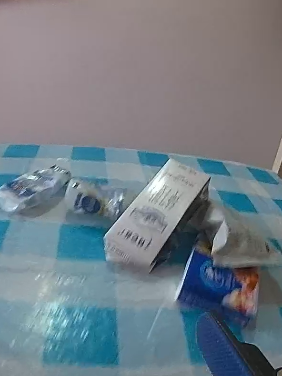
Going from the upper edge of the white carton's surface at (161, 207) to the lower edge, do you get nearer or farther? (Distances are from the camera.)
nearer
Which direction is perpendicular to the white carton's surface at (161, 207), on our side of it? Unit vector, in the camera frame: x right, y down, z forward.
x=-0.01, y=-0.66, z=-0.75
